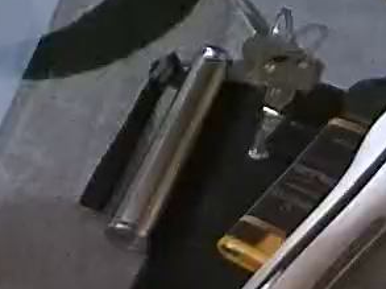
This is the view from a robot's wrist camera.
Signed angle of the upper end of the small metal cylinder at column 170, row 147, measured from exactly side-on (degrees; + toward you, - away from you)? -36
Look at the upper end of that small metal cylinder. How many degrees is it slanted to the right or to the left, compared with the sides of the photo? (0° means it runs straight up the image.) Right by 27°
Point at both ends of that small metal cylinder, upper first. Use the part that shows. column 219, row 47 and column 119, row 243
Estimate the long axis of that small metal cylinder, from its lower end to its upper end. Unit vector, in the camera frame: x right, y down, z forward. x=0.32, y=-0.74, z=0.59
